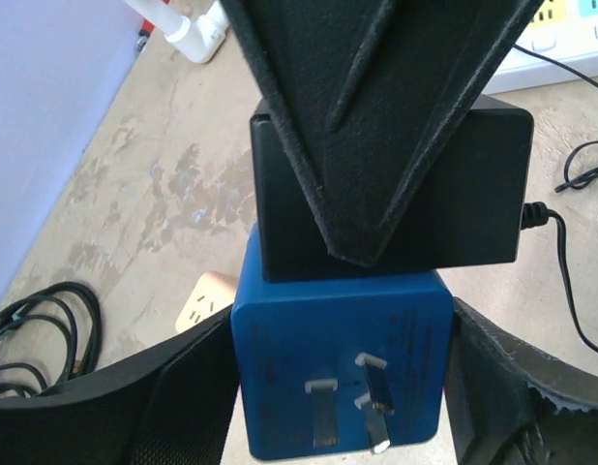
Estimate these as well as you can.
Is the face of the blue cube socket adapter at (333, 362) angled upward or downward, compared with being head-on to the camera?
Downward
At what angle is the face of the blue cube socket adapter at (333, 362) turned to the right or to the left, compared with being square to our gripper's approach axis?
To the right by 8°
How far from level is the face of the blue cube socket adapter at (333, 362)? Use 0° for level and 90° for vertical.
48°
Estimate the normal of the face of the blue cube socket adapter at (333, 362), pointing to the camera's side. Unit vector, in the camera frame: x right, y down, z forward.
[-0.02, 0.36, -0.93]
